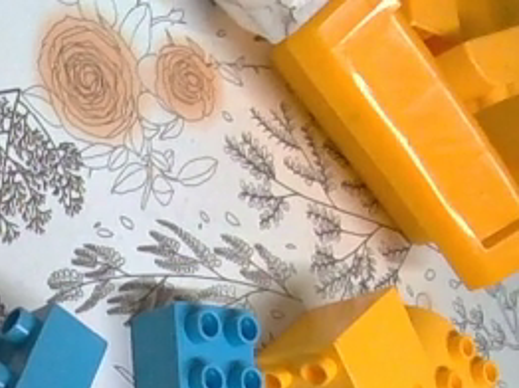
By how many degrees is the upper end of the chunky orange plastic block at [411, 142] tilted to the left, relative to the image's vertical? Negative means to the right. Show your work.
Ends: upper [319, 9]; lower [504, 277]
Result: 35
